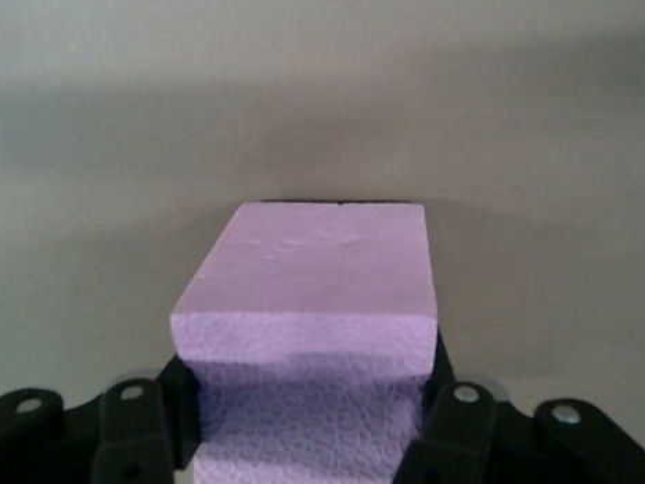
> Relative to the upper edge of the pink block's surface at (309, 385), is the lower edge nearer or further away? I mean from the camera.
Further away.
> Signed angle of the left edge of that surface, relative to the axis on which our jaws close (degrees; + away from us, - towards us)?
1
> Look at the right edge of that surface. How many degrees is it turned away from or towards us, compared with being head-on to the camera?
7° towards.
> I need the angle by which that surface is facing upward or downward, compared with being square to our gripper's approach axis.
11° down.
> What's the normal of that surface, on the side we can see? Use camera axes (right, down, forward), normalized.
x=-0.08, y=0.42, z=-0.90
